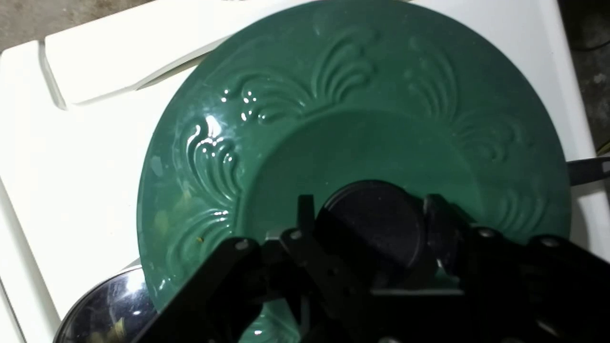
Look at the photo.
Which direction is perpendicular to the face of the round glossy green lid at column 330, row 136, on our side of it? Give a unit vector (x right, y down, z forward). (-0.01, 0.08, -1.00)
